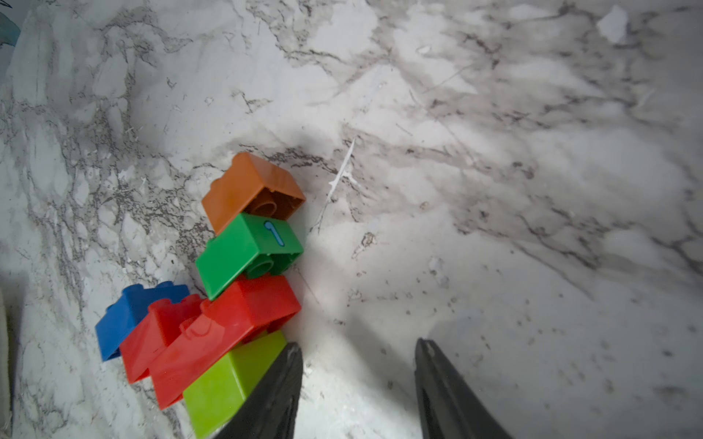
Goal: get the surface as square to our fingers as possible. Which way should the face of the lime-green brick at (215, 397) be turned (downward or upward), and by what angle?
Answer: turn it down by 33 degrees
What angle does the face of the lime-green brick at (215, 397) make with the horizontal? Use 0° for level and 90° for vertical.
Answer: 2 degrees
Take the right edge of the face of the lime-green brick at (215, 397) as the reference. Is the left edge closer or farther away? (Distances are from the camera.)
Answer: farther away
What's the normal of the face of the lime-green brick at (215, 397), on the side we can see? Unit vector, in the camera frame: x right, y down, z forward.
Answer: [-0.35, -0.10, -0.93]
